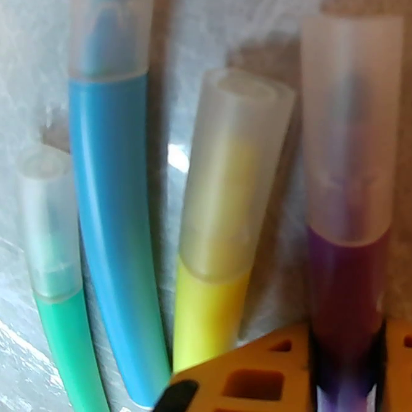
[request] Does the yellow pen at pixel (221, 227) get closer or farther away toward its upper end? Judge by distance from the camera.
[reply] closer
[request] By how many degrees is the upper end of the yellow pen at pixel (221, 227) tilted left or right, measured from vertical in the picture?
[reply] 11° right
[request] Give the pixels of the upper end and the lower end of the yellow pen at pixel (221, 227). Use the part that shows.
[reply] (255, 74) and (197, 377)
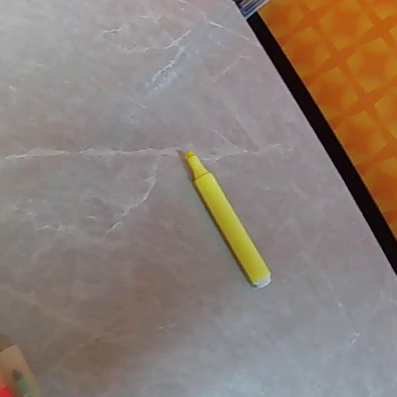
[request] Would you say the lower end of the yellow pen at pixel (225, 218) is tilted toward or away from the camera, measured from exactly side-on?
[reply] toward
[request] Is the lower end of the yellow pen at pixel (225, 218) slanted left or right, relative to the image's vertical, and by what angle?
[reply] 30° right
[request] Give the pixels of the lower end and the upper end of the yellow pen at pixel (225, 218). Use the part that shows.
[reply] (264, 286) and (188, 152)
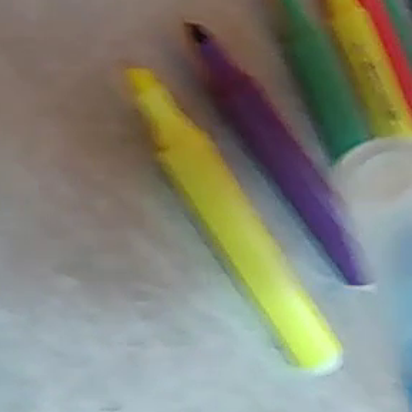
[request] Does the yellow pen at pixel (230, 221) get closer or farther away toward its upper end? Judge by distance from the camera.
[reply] closer
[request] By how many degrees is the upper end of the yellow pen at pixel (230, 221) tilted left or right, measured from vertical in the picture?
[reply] 32° left
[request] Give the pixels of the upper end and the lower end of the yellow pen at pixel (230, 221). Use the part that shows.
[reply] (132, 67) and (327, 372)
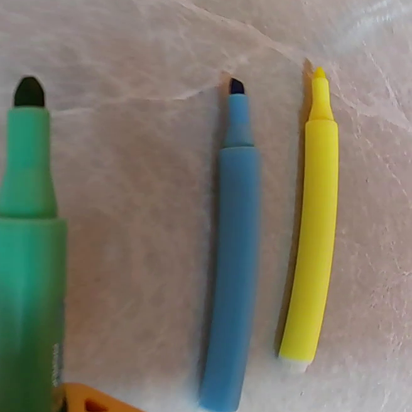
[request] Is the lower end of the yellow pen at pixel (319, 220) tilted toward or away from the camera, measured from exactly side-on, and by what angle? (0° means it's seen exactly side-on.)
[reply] 6° toward
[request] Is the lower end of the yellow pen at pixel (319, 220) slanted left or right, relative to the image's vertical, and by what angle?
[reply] 5° left
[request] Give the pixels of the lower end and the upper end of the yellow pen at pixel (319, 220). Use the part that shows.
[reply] (292, 369) and (318, 67)
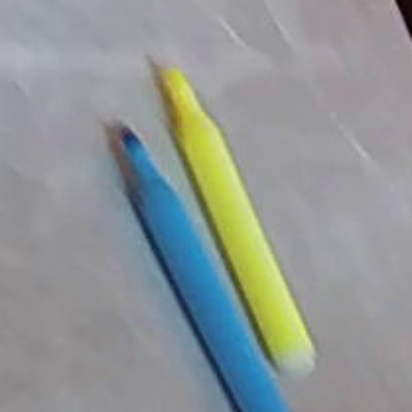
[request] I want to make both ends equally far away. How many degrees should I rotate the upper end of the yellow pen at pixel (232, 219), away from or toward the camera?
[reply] turn it 3° toward the camera
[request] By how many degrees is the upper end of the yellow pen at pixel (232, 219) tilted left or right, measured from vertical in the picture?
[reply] 24° left
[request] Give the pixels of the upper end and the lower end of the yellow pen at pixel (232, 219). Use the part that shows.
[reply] (166, 64) and (301, 371)
